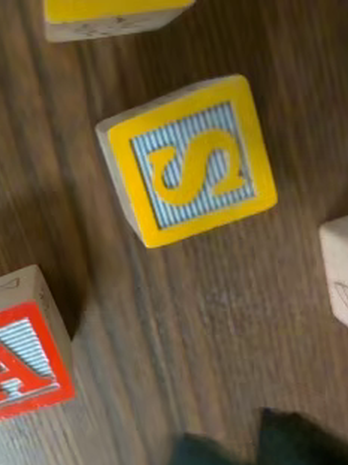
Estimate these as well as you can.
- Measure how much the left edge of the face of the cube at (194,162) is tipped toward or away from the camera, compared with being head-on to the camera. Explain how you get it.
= Normal (right, down, forward): (0.23, 0.23, -0.95)
Result: 16° toward the camera
